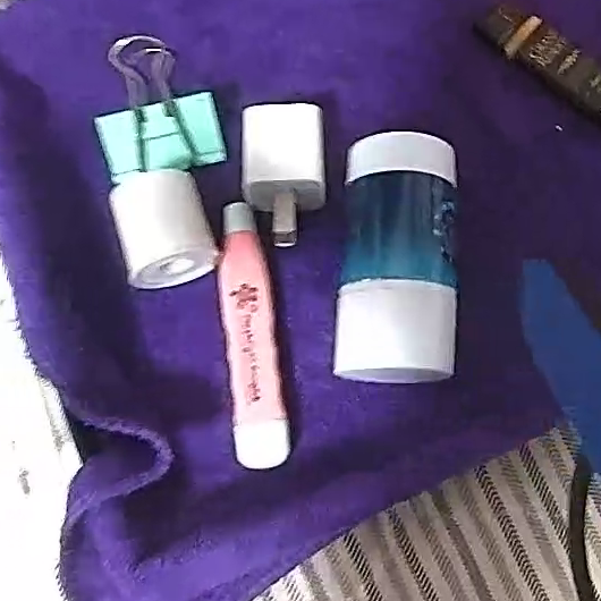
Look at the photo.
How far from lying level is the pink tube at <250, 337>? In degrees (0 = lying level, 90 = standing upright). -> 1°
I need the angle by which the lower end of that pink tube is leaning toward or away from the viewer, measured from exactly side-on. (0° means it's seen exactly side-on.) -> toward by 12°
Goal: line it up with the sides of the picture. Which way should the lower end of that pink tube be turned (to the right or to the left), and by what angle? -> turn it left by 6°
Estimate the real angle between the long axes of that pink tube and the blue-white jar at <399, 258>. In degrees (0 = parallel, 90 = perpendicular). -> 10°
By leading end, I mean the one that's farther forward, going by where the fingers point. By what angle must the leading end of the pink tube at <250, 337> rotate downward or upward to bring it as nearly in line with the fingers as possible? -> turn it down by 41°
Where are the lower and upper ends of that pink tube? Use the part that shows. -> <265, 469> and <236, 203>
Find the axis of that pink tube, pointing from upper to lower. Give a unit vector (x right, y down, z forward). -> (0.13, 0.96, -0.24)
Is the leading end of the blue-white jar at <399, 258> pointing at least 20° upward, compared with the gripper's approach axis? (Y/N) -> Y
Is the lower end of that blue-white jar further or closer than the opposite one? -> closer
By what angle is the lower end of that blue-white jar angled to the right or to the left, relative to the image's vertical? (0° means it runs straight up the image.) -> right by 1°
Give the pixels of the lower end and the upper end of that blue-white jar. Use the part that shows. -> <399, 384> and <395, 132>
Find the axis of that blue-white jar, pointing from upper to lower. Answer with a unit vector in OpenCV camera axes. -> (-0.04, 0.98, -0.21)
